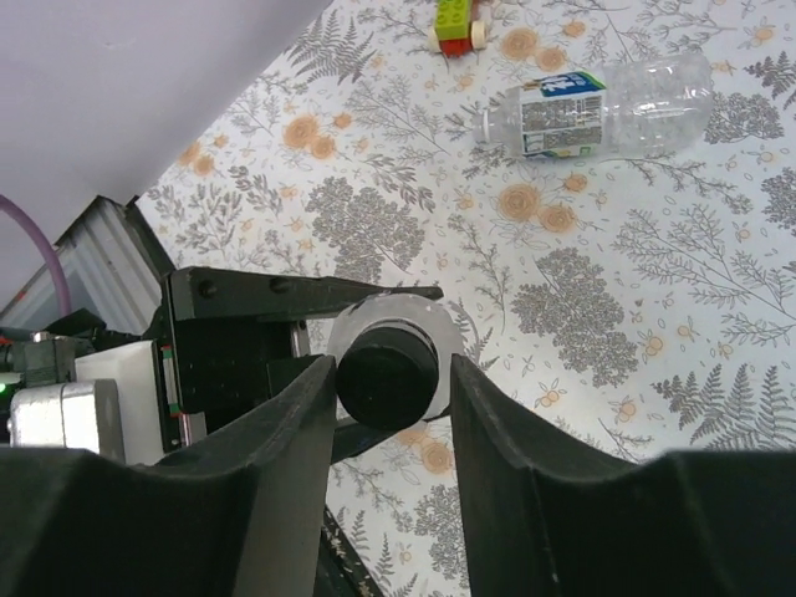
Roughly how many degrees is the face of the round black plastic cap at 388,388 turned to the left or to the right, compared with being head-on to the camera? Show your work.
Normal (right, down, forward): x=-0.04, y=0.21, z=-0.98
Result: left by 3 deg
